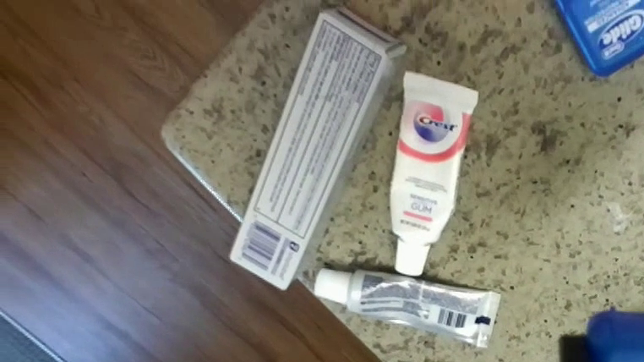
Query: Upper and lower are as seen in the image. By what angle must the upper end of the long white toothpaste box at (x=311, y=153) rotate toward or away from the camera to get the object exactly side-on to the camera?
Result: turn it away from the camera by 27 degrees
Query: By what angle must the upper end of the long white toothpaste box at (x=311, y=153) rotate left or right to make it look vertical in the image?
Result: turn it left by 22 degrees
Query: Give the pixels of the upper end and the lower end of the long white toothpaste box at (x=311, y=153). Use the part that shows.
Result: (x=364, y=21) and (x=260, y=281)
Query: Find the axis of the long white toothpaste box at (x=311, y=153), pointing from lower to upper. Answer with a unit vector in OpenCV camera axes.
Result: [0.35, -0.81, -0.46]
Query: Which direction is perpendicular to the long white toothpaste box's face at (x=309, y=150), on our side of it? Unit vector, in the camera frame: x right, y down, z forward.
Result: [-0.42, 0.31, -0.85]
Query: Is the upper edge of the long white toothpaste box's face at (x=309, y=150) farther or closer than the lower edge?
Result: closer
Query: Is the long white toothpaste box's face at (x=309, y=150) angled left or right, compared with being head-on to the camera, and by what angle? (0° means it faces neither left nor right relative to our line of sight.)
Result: left by 27 degrees
